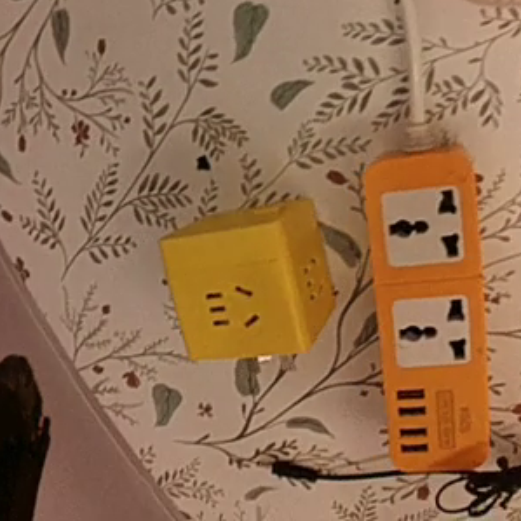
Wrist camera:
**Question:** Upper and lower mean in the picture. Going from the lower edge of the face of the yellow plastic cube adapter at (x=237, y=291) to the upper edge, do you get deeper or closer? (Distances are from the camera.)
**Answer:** closer

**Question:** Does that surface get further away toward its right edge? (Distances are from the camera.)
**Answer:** no

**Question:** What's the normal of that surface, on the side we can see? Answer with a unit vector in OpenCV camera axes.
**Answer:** (-0.31, 0.27, -0.91)

